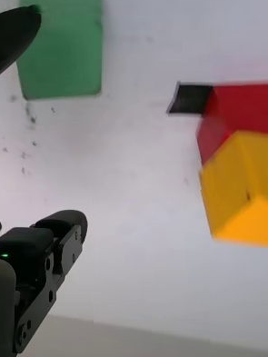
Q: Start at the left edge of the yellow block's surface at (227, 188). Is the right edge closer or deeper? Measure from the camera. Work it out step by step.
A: Normal (right, down, forward): [-0.96, -0.13, -0.25]
Result: closer
